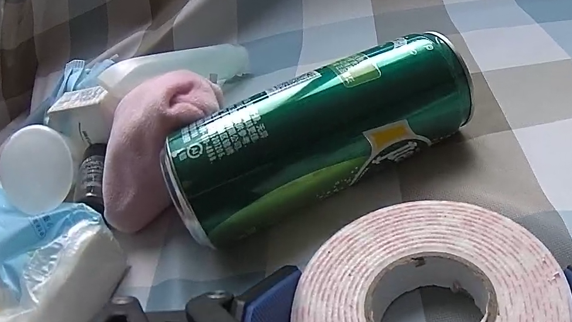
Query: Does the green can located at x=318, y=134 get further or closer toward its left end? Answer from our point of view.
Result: closer
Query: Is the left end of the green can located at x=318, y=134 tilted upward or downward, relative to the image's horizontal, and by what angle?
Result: downward by 26 degrees
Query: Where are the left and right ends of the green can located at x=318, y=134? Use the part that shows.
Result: x=176, y=208 and x=465, y=66
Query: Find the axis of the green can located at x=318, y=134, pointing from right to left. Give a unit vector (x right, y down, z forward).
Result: (-0.89, 0.45, -0.10)
